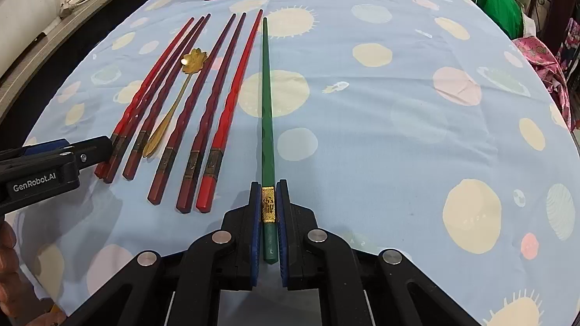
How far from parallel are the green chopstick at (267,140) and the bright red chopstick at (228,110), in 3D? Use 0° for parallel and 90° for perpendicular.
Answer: 9 deg
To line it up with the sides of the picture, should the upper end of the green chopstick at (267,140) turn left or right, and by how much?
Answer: turn it 1 deg right
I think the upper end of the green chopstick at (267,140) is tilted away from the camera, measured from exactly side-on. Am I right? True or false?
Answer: true
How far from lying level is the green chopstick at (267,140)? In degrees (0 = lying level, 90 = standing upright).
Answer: 3 deg
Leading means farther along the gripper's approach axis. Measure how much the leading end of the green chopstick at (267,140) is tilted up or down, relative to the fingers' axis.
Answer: 34 deg up
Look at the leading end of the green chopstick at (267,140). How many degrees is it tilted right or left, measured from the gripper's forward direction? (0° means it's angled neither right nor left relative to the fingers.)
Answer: 2 deg left
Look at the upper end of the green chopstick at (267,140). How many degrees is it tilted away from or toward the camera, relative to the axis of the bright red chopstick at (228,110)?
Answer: 5 deg away from the camera
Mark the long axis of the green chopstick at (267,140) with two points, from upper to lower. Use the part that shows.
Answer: (265,17) and (269,263)
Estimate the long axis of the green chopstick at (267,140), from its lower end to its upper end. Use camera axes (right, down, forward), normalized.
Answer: (-0.07, -0.83, 0.55)
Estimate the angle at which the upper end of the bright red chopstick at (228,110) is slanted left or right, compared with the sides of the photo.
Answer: 17 deg right
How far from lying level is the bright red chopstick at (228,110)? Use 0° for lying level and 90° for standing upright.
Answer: 1 deg
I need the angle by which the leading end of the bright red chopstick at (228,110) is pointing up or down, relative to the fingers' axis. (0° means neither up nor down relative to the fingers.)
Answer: 38 deg up
